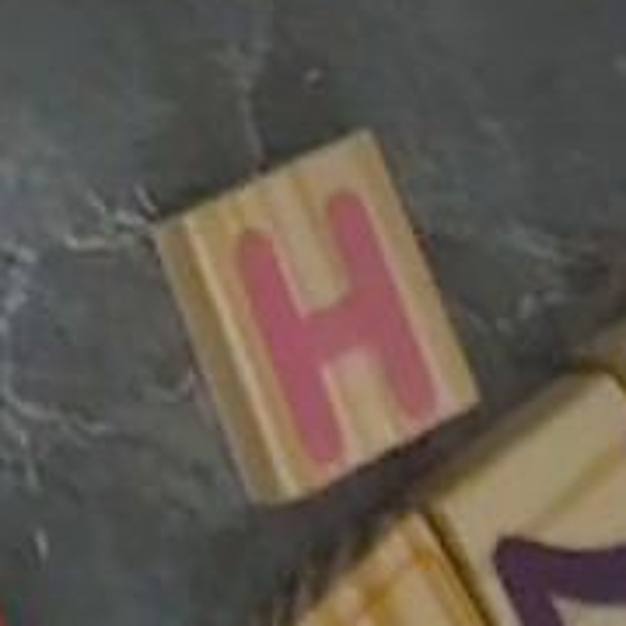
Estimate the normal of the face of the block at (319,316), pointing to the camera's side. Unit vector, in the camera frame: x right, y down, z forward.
[0.41, -0.10, -0.91]

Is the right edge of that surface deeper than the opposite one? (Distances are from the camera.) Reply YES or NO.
YES

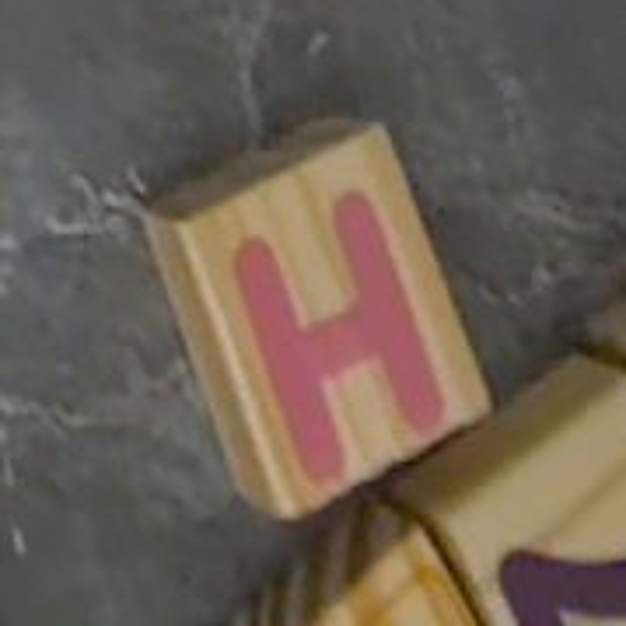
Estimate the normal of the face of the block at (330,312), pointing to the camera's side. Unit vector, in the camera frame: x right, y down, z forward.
[0.42, 0.10, -0.90]

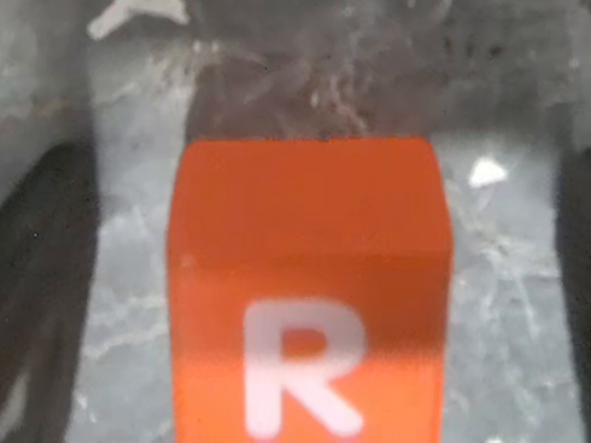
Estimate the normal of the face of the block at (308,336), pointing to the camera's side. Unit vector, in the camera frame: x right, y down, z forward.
[0.03, 0.70, -0.71]

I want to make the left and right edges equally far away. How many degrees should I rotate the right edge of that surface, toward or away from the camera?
turn it 4° toward the camera

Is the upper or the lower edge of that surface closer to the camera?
the upper edge

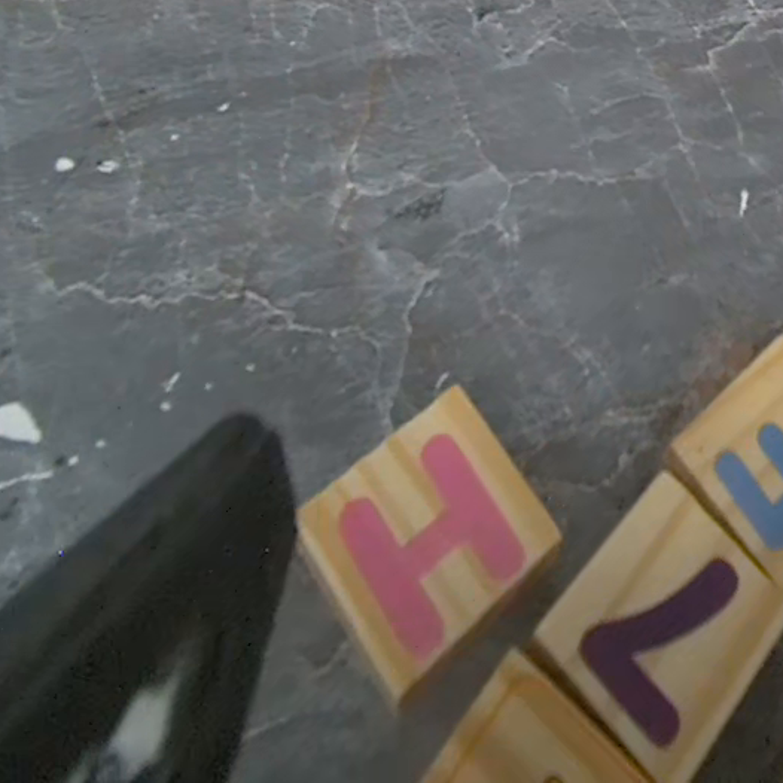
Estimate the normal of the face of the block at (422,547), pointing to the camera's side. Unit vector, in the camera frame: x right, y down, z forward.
[-0.05, -0.40, -0.92]

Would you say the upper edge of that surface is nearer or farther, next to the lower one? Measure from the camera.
farther

